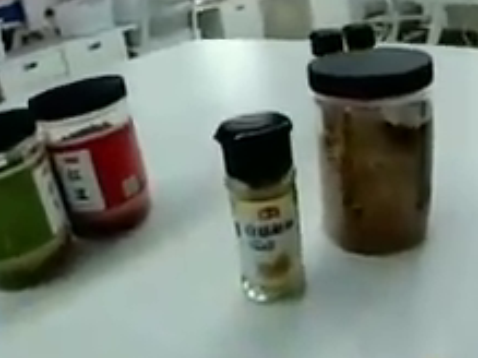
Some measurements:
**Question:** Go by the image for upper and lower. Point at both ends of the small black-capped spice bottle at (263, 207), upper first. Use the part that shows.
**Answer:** (249, 113) and (274, 302)

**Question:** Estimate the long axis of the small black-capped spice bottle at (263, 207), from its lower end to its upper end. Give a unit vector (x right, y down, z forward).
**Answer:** [-0.15, -0.90, -0.40]

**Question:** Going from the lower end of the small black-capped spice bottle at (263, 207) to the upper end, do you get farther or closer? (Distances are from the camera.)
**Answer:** Closer

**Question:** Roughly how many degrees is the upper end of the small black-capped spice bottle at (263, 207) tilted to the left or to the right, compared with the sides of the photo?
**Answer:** 8° left

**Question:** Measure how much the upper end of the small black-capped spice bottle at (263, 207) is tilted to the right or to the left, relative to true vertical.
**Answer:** 0°

